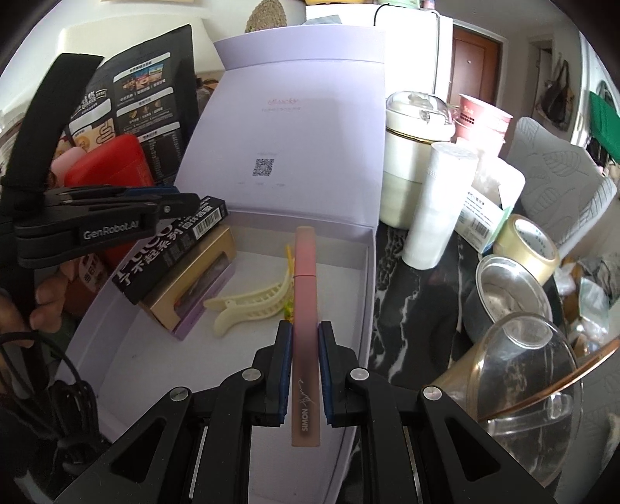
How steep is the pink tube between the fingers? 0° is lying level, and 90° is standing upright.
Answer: 5 deg
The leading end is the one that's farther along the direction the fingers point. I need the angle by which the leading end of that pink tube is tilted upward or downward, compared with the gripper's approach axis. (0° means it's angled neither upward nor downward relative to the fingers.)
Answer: up by 40 deg
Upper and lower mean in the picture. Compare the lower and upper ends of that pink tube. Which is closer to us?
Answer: lower
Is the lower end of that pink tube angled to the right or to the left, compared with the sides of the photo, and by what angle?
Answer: right by 1 deg
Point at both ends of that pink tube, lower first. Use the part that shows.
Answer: column 307, row 447 and column 304, row 226
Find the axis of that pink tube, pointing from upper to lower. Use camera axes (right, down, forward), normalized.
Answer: (0.02, 0.78, -0.62)
